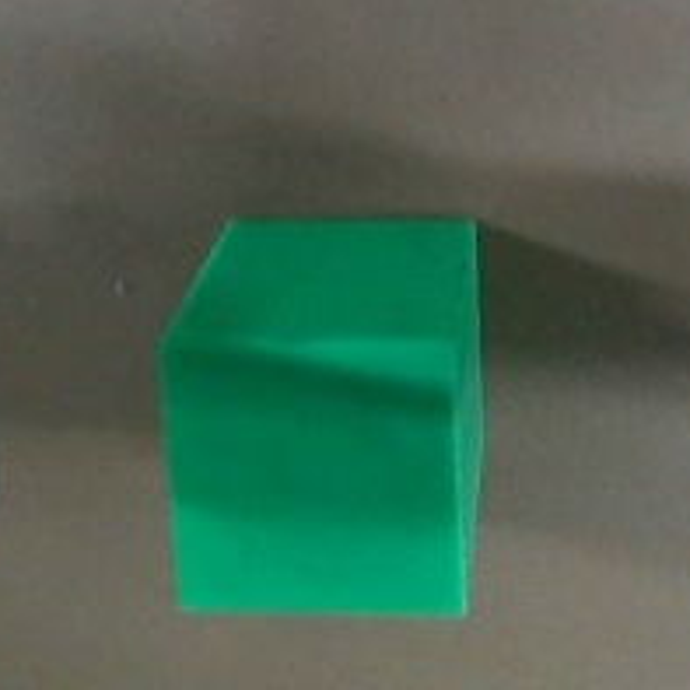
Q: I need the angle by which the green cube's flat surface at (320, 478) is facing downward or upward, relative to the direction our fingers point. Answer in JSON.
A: {"direction": "down", "degrees": 2}
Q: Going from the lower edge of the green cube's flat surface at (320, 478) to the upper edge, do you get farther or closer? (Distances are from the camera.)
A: closer
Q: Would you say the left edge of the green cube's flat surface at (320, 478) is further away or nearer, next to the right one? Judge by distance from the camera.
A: further away
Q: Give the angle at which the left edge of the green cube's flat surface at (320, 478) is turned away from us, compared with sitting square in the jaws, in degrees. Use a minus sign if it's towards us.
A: 5
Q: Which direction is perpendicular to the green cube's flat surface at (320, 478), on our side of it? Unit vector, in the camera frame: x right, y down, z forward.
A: (-0.16, 0.48, -0.87)
